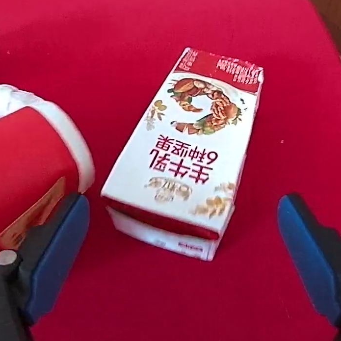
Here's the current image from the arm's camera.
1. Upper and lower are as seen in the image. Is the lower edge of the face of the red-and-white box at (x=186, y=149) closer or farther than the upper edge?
closer
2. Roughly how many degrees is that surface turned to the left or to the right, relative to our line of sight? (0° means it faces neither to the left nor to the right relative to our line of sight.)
right by 4°
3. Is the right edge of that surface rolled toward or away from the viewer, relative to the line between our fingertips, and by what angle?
away by 2°
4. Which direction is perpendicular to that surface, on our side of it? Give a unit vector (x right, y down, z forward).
[0.01, -0.56, -0.83]
